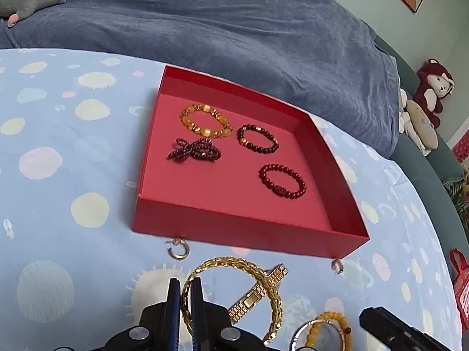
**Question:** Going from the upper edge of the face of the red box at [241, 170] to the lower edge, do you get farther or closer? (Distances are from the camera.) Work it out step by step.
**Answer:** Normal (right, down, forward): x=0.41, y=-0.65, z=-0.64
Result: closer

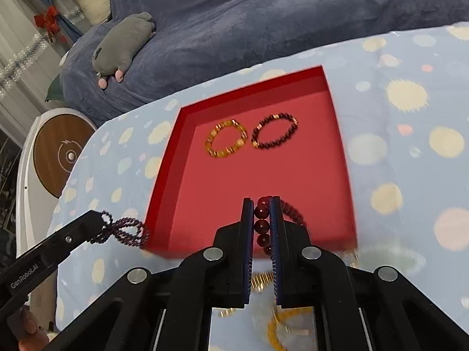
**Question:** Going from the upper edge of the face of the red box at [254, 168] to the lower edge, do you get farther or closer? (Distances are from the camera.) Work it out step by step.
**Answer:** Normal (right, down, forward): x=-0.45, y=-0.50, z=-0.74
Result: closer

